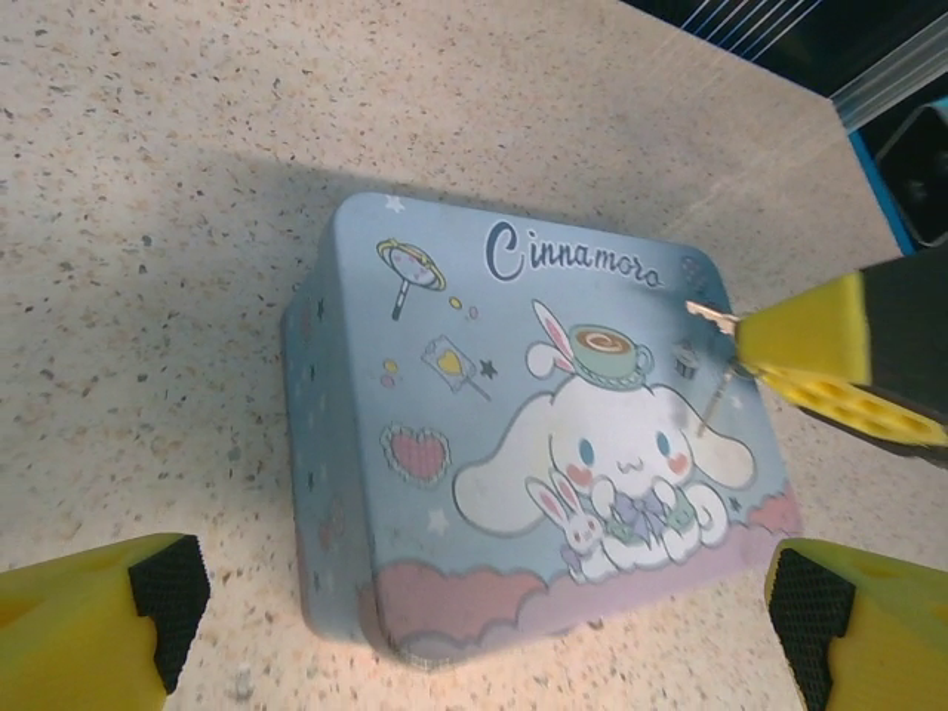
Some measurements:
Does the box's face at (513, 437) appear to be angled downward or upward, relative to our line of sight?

up

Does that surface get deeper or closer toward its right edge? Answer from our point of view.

deeper

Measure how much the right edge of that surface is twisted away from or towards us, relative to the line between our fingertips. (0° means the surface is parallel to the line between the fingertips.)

away by 31 degrees

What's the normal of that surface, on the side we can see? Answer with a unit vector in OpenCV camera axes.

(0.50, -0.34, -0.80)

